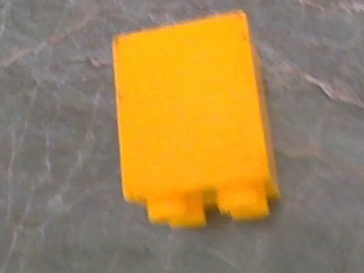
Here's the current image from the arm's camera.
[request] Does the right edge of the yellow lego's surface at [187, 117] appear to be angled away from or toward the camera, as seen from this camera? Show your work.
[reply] Normal (right, down, forward): (-0.26, -0.25, -0.93)
Result: toward the camera
